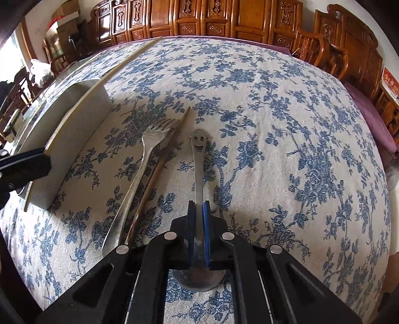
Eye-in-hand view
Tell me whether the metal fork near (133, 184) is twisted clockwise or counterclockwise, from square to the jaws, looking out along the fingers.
CW
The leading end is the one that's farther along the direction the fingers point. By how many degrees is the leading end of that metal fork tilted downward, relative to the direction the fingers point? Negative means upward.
-53
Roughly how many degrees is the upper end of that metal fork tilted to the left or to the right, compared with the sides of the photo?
21° right
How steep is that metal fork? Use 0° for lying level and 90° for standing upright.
6°
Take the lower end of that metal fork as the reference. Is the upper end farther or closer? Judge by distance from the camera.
Farther
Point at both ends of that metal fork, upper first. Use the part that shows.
(166, 113) and (109, 258)
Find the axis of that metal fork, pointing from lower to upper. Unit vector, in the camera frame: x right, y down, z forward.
x=0.28, y=-0.88, z=0.40
